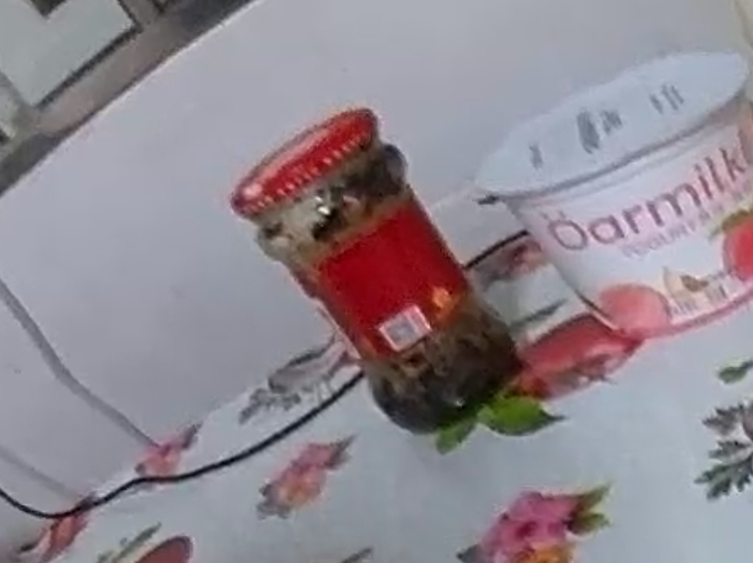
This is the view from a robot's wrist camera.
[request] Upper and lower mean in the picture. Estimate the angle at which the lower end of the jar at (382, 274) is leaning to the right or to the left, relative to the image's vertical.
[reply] 34 deg right
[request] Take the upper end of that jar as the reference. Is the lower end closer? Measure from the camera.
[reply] No
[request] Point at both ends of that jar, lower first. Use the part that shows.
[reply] (475, 410) and (290, 139)
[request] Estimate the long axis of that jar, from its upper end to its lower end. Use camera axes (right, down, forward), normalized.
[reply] x=0.54, y=0.79, z=0.30
